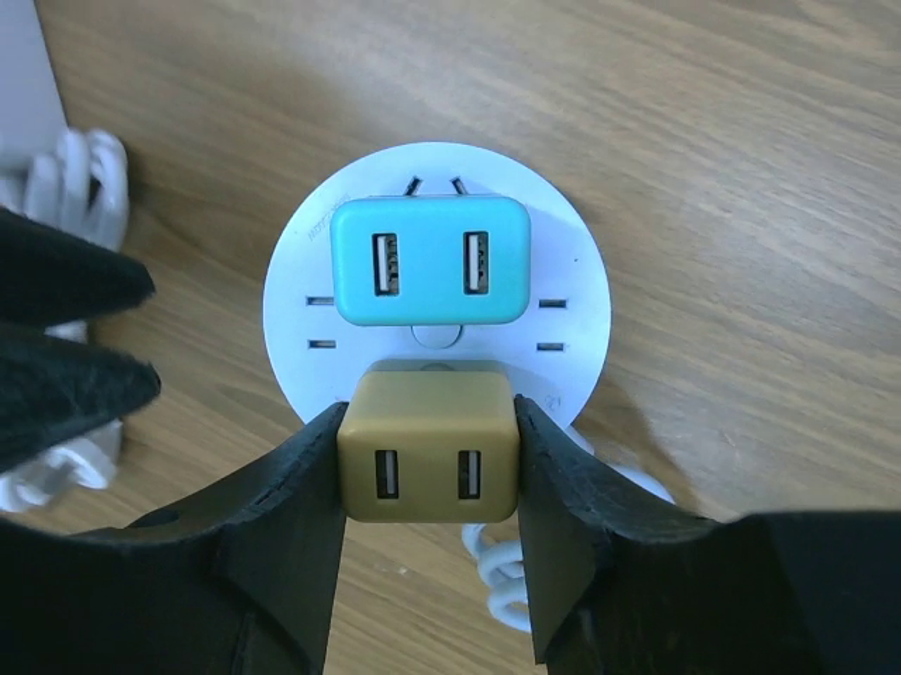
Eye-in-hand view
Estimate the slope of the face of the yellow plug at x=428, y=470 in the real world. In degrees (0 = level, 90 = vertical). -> 11 degrees
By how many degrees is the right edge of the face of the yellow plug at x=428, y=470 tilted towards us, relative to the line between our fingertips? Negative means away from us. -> 0
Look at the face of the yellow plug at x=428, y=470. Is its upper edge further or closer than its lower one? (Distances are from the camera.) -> Closer
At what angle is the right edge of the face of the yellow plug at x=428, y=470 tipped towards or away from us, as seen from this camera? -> Towards by 3 degrees
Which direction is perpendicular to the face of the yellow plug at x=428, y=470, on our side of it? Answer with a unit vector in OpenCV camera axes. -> [-0.01, 0.29, -0.96]
